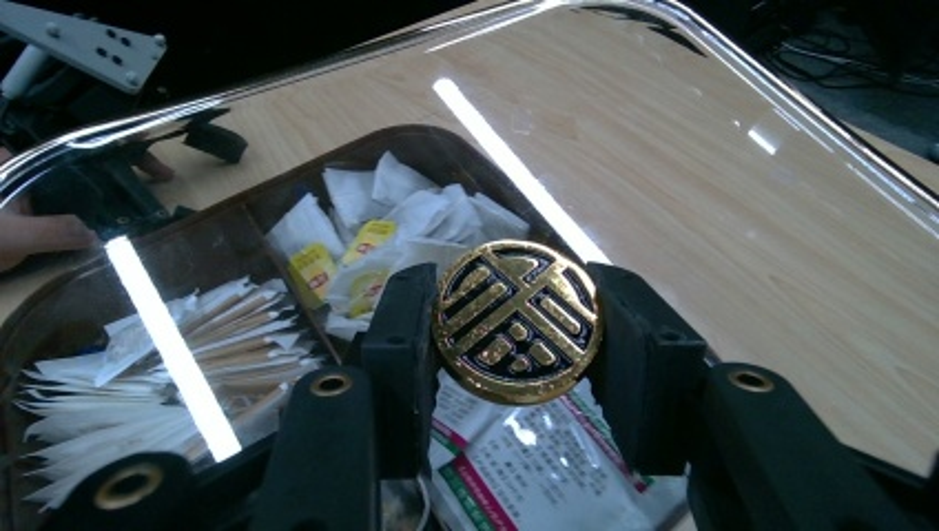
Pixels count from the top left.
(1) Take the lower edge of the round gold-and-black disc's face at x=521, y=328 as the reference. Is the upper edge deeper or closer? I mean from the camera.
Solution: Deeper.
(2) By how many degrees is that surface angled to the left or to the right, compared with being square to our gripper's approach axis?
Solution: 8° left.
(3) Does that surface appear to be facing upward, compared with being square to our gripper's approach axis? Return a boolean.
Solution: True
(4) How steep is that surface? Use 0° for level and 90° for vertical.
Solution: 11°.
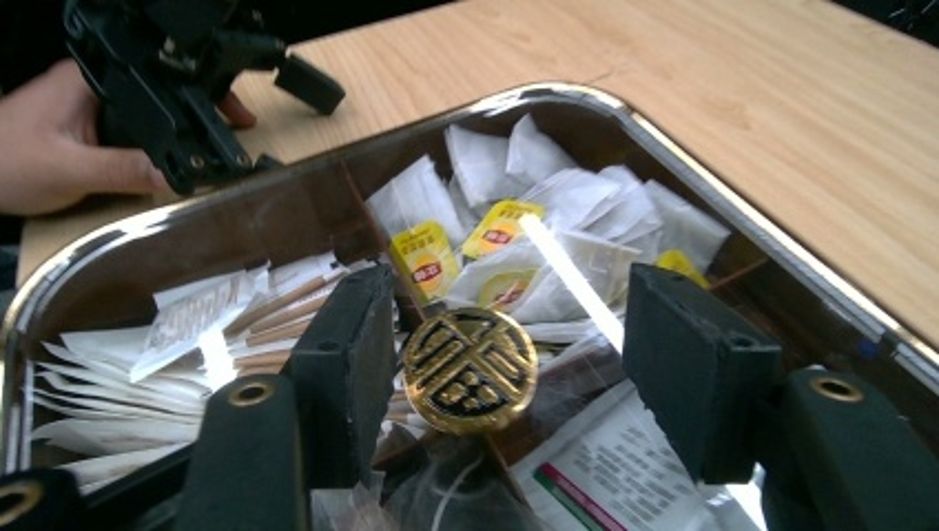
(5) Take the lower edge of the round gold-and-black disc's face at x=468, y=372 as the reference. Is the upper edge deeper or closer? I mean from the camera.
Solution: Deeper.
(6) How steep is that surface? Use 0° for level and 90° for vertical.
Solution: 2°.
